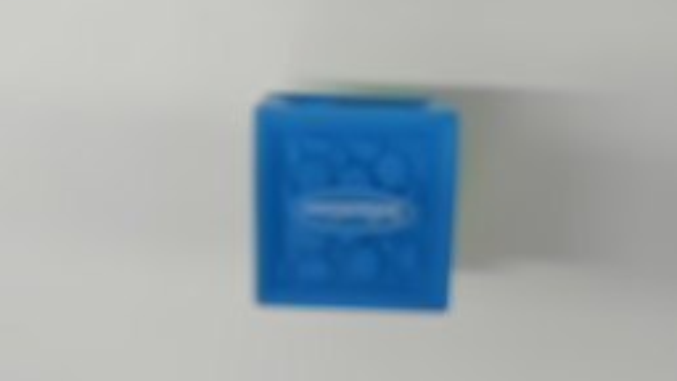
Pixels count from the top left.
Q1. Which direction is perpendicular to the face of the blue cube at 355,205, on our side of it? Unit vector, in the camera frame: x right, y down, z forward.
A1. [-0.01, 0.13, -0.99]

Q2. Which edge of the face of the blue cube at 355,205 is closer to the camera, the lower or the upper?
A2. Upper

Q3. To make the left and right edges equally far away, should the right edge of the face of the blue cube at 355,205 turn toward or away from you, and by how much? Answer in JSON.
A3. {"turn": "none", "degrees": 0}

